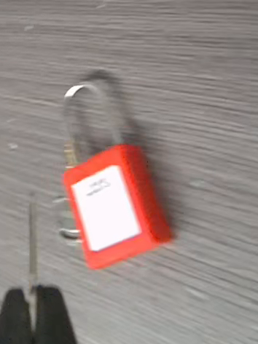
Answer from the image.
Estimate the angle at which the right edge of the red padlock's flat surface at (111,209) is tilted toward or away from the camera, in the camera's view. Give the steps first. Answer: Normal (right, down, forward): (-0.49, -0.03, -0.87)
Result: 31 deg toward
